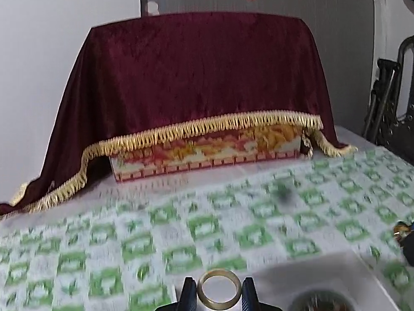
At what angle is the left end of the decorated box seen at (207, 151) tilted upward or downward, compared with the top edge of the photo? 9 degrees downward
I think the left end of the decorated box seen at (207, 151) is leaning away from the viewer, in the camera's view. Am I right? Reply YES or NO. NO
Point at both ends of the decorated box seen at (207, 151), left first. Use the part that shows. (112, 170) and (303, 139)
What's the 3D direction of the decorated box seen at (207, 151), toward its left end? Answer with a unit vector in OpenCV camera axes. x=-0.98, y=0.16, z=-0.13
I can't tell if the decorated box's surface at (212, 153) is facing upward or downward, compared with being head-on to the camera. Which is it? downward
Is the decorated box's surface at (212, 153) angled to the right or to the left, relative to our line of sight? to the right
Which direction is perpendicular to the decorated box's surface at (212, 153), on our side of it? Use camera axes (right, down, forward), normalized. x=0.19, y=0.39, z=-0.90
